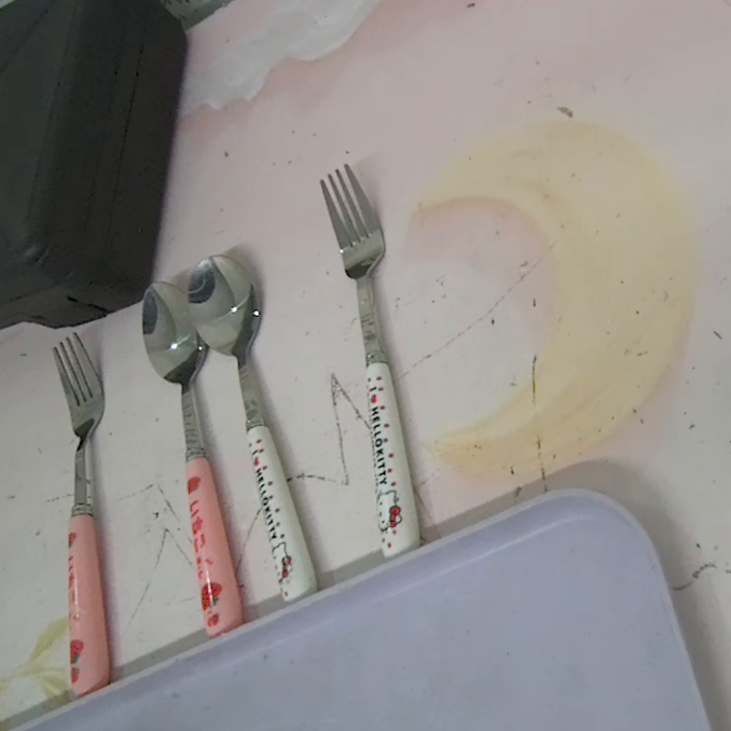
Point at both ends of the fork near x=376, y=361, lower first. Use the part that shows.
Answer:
x=404, y=553 and x=348, y=165
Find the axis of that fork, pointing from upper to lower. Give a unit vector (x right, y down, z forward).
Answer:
(0.12, 0.85, -0.51)
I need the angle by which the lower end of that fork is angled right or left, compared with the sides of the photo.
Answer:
Right by 8°
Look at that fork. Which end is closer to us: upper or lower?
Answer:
Lower
